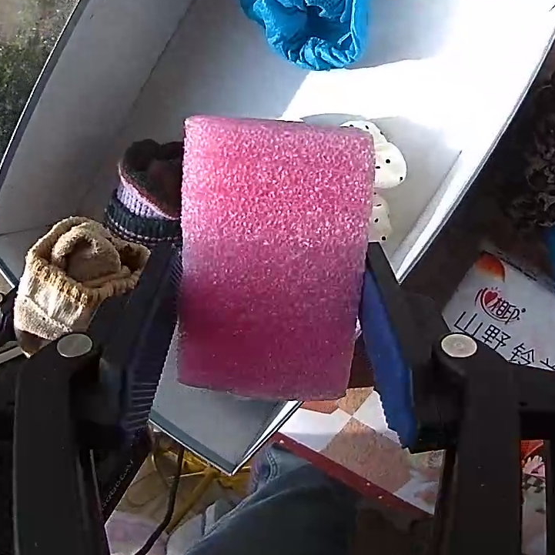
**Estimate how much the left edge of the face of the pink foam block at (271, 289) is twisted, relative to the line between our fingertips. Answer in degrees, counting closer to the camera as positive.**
-3

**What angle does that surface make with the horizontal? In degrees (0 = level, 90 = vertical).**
14 degrees

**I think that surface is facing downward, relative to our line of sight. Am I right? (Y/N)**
Y

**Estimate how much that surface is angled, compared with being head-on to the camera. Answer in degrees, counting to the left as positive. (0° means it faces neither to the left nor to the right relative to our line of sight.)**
3

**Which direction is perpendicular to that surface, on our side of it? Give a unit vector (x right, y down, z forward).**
(-0.04, 0.33, -0.94)

